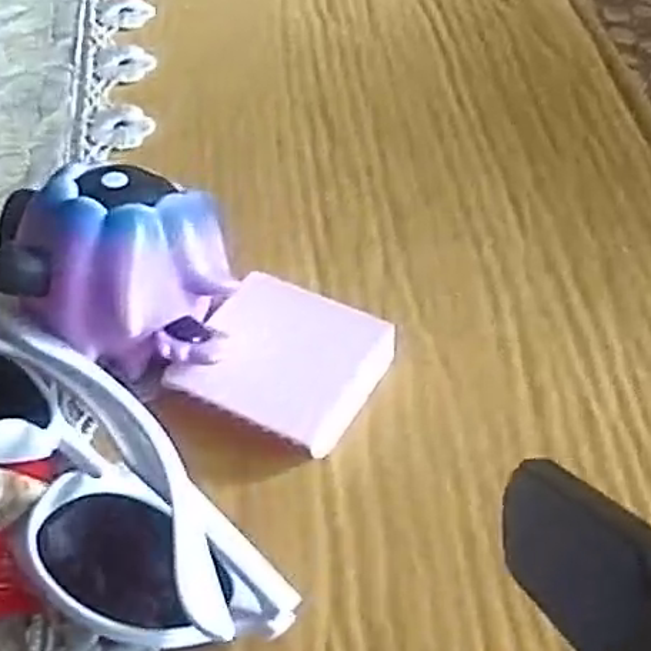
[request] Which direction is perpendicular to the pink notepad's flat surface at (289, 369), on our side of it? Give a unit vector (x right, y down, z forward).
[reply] x=0.03, y=-0.64, z=-0.77
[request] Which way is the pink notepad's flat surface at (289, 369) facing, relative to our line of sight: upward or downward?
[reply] up
